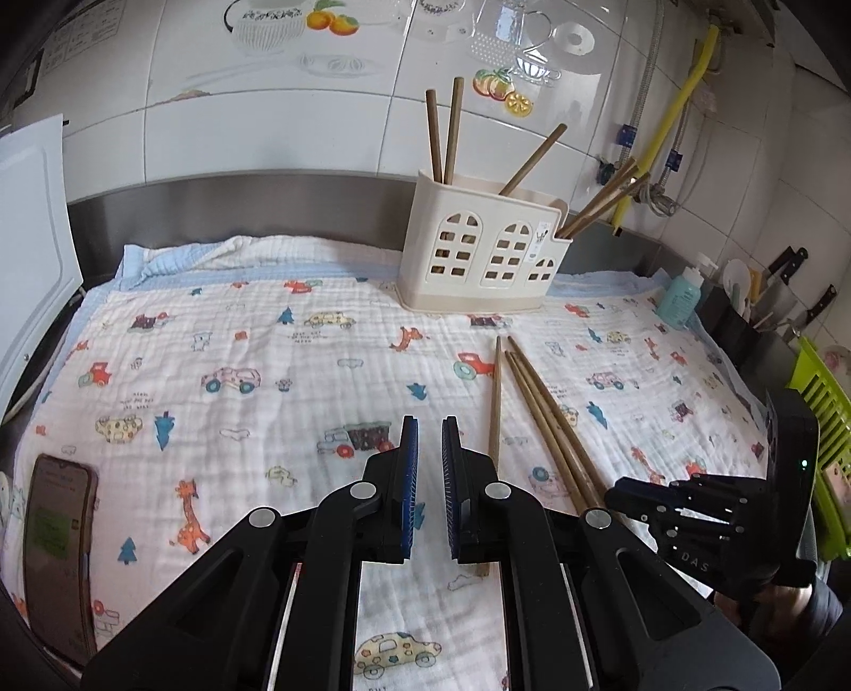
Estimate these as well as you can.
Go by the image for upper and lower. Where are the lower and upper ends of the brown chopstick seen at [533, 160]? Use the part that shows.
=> [501, 196] and [565, 124]
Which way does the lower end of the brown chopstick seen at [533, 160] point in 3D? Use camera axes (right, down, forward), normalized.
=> [-0.56, 0.62, 0.54]
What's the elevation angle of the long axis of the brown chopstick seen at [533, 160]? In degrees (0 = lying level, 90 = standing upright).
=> 67°
